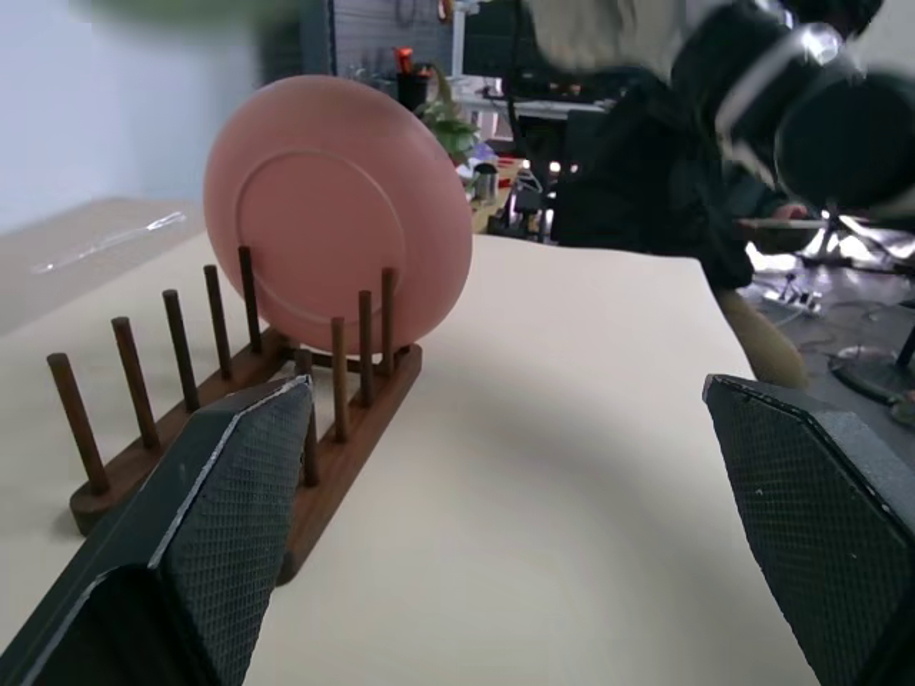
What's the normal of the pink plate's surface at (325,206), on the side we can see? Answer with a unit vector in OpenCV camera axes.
x=-0.21, y=0.45, z=-0.87
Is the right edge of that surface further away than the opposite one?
No
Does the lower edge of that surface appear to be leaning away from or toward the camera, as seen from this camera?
Away
